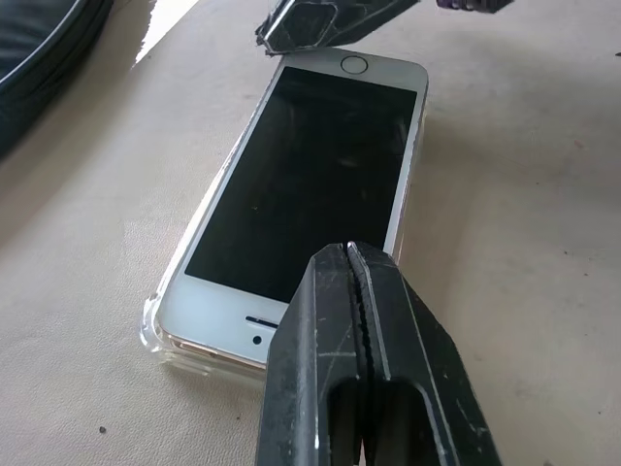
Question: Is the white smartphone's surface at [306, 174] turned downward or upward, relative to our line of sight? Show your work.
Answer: Normal (right, down, forward): (0.01, -0.45, -0.89)
Result: upward

